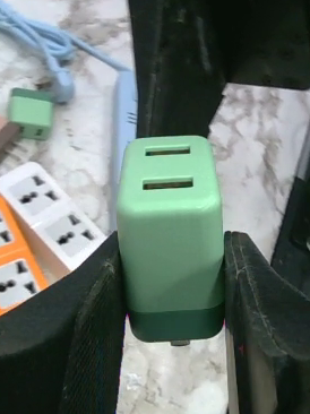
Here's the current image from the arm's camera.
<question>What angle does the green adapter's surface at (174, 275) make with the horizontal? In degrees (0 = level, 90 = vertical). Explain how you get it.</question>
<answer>Normal (right, down, forward): (-0.04, 0.46, -0.89)
Up: (0.35, -0.50, -0.79)
Result: 63°.</answer>
